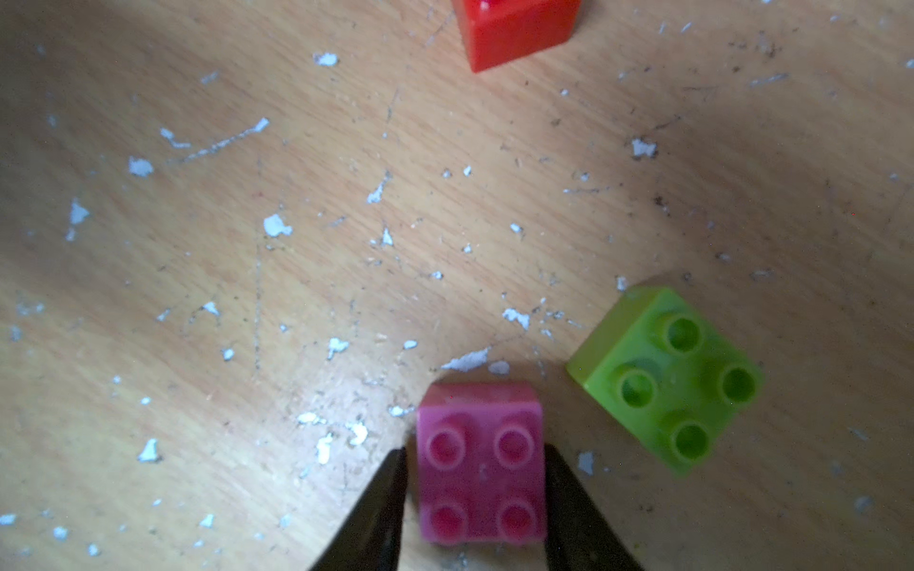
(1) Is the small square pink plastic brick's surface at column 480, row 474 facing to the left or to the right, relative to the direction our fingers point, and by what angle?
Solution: 2° left
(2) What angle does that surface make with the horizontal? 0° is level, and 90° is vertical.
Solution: 1°
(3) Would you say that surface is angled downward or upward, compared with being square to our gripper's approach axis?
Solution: up
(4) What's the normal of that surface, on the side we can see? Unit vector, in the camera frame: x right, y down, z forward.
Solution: [-0.05, -0.01, -1.00]
